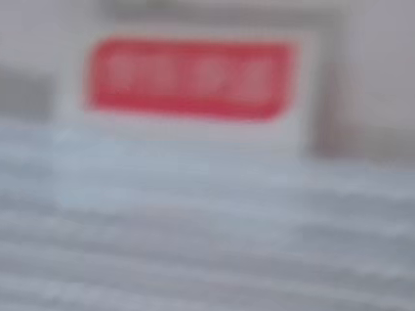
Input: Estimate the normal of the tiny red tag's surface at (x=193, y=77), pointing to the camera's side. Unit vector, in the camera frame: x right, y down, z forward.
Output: [-0.41, -0.21, -0.89]
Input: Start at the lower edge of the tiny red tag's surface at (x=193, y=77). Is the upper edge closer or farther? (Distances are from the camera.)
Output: farther
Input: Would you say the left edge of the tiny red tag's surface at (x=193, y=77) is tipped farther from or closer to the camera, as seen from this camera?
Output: farther
